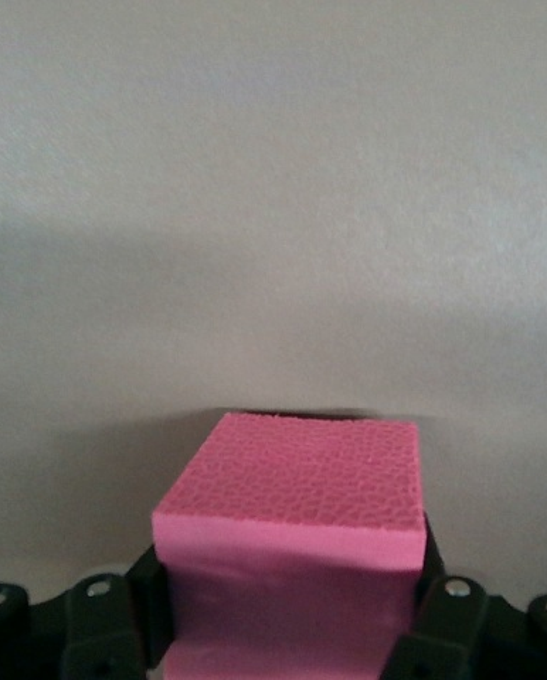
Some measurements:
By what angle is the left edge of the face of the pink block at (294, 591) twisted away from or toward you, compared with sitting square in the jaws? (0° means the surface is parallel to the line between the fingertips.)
5 degrees away
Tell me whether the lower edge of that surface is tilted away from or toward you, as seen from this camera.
away
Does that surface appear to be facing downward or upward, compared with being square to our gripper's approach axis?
down
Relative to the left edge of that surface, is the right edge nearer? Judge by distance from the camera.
yes
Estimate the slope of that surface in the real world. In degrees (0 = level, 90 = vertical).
15 degrees
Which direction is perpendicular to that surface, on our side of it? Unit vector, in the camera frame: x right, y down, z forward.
[-0.19, 0.30, -0.94]
